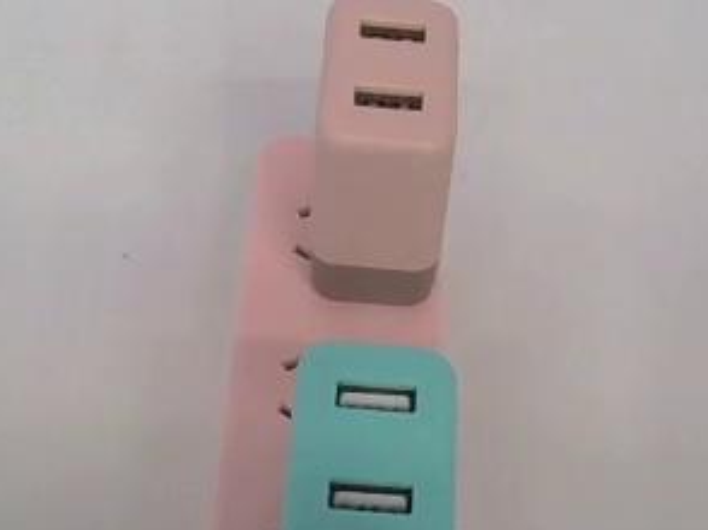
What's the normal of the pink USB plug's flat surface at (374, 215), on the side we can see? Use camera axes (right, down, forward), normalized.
x=-0.06, y=0.59, z=-0.81
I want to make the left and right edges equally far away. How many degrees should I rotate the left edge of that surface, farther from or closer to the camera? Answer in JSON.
{"turn": "closer", "degrees": 3}
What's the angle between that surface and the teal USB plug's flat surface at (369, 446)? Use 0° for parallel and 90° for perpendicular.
70 degrees
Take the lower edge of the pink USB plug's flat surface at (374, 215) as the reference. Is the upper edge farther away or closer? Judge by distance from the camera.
closer
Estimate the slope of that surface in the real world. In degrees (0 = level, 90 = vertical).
76 degrees
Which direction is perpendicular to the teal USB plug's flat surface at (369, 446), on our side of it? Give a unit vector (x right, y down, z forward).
x=0.08, y=-0.56, z=-0.83
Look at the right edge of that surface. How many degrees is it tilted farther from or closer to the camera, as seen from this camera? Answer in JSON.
{"direction": "farther", "degrees": 6}
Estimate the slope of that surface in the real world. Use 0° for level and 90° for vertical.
7 degrees
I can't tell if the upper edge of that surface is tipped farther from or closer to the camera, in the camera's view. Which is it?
farther
